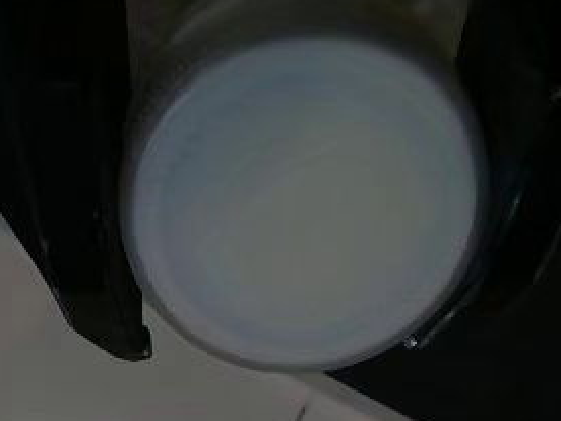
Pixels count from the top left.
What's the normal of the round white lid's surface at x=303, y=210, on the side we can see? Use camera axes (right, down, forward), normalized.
[0.08, 0.37, -0.93]
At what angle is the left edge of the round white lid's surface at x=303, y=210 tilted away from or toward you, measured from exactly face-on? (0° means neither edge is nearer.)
6 degrees toward me
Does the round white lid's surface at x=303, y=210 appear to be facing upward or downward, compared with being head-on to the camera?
downward
